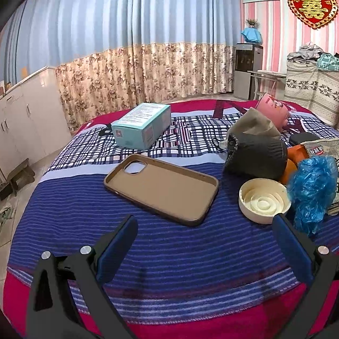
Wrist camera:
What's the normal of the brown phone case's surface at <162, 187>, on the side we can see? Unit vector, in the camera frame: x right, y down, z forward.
(-0.11, -0.79, -0.61)
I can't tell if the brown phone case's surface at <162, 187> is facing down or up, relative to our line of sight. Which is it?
Up.
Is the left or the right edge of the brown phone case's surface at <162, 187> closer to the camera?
Right.
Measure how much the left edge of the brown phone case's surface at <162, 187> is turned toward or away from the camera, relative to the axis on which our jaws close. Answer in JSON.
{"direction": "none", "degrees": 0}
